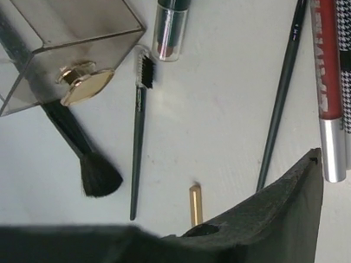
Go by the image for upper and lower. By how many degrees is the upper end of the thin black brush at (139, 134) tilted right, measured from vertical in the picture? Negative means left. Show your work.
Ends: upper (146, 50); lower (132, 220)
Result: 5

